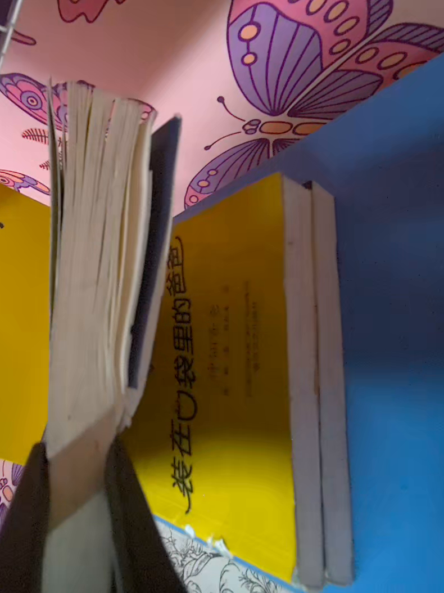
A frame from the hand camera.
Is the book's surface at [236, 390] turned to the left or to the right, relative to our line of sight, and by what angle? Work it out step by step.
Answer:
Normal (right, down, forward): [-0.71, -0.22, -0.67]
Result: to the left by 43 degrees
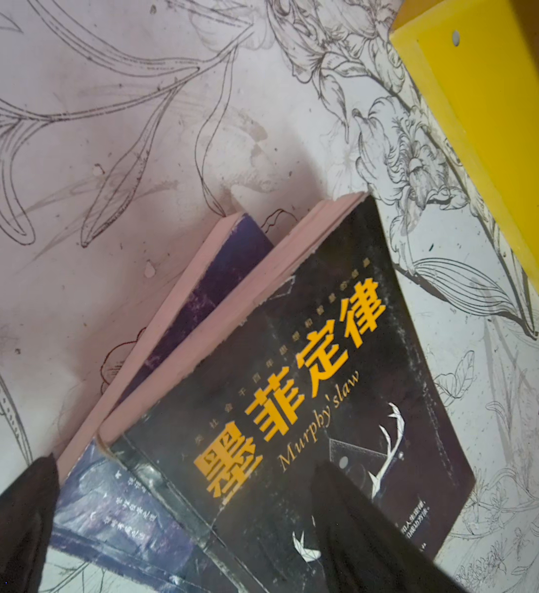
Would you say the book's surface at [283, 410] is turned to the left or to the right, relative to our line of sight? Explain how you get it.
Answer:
Normal (right, down, forward): [0.63, 0.15, -0.76]
Result: to the right
